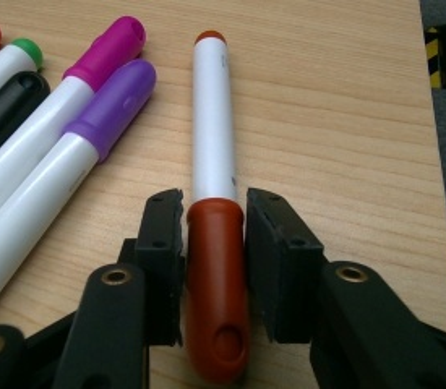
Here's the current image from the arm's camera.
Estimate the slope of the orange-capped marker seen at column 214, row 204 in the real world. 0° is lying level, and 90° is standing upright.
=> 0 deg
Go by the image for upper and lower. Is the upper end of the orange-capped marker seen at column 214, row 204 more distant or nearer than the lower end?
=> more distant
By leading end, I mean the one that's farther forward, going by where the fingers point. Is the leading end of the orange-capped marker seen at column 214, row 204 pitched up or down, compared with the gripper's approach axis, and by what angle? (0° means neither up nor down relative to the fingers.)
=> 40 deg up
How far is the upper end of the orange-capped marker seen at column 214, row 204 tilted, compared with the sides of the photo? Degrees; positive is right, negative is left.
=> -1
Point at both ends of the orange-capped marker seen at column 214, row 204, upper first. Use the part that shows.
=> column 210, row 31 and column 217, row 383
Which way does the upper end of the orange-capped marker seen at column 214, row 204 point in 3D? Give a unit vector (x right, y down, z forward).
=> x=-0.03, y=-0.85, z=0.53
